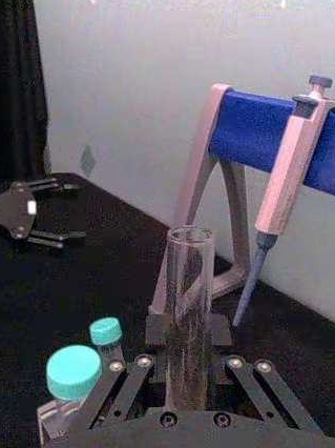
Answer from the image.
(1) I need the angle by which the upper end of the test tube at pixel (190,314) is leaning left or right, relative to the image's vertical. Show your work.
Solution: Ends: upper (193,226); lower (186,411)
Result: right by 2°
